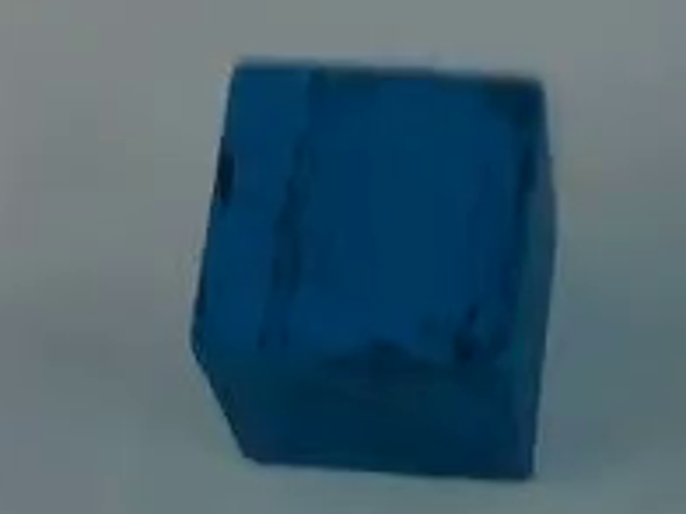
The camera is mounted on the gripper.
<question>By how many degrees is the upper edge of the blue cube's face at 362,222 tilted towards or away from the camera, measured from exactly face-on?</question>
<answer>31 degrees away</answer>
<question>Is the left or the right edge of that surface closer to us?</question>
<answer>Right</answer>
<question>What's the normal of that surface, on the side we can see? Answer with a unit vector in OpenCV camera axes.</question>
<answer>x=-0.15, y=-0.49, z=-0.86</answer>
